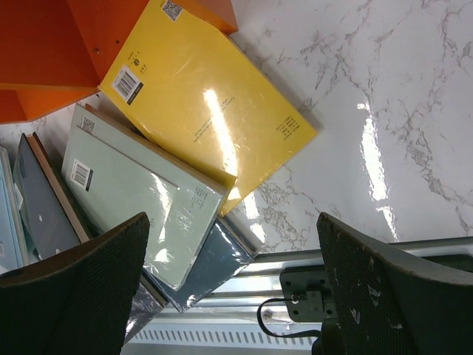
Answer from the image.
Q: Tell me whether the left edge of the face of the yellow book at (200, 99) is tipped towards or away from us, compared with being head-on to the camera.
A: away from us
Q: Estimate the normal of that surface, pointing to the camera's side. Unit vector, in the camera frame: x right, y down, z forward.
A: [-0.29, 0.30, -0.91]
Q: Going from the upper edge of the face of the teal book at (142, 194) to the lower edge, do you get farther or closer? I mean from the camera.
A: farther
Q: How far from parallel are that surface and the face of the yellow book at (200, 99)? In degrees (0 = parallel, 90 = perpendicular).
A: 6 degrees
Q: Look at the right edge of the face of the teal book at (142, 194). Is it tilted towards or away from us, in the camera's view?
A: towards us
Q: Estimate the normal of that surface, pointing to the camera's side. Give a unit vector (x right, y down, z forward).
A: [-0.34, 0.22, -0.91]
